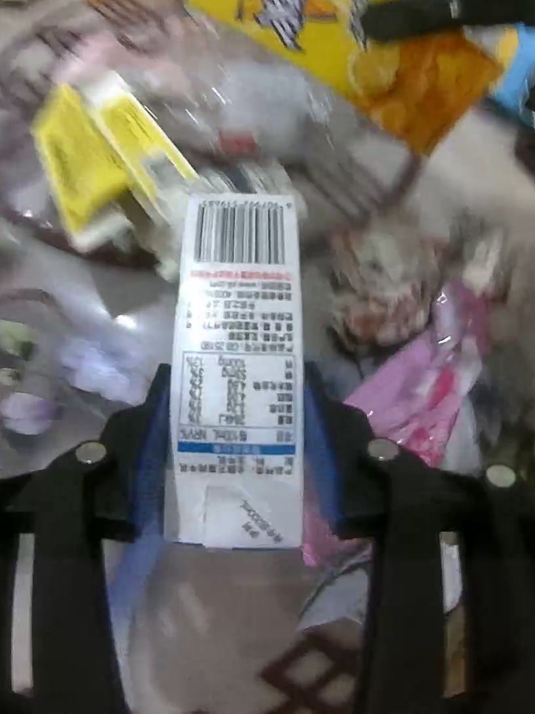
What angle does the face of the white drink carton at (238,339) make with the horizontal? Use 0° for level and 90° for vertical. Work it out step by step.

Normal (right, down, forward): x=0.08, y=-0.24, z=-0.97
Up: x=0.17, y=-0.27, z=-0.95
Result: 6 degrees.

